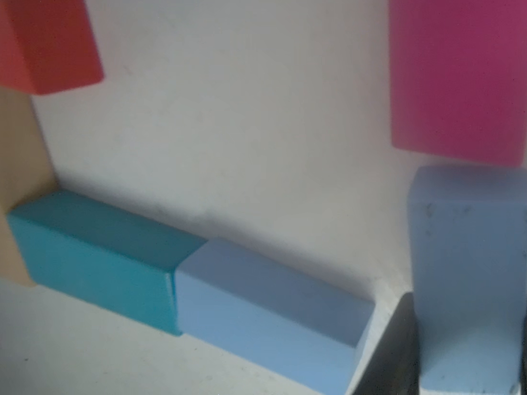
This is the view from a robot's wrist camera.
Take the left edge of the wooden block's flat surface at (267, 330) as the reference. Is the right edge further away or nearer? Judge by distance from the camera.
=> nearer
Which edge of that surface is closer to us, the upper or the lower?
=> the upper edge
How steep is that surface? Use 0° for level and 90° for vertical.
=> 3°
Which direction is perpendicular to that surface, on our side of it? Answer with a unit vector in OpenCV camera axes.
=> [-0.55, 0.51, -0.67]
